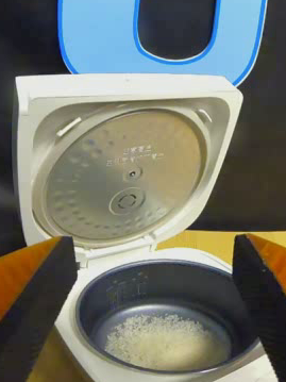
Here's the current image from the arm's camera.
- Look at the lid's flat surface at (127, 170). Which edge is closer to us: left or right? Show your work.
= Normal (right, down, forward): x=0.49, y=0.60, z=-0.63
Result: left
